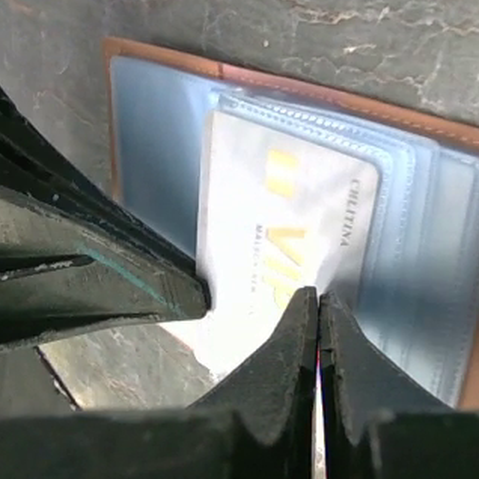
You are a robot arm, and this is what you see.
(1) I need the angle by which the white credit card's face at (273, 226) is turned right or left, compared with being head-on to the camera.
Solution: Left by 41 degrees.
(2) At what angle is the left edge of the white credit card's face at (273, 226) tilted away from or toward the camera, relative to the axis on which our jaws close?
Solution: Away by 35 degrees.
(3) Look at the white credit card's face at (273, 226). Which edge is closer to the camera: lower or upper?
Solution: Upper.
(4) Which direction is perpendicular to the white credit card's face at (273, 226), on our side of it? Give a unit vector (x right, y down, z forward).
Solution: x=-0.68, y=0.26, z=-0.69
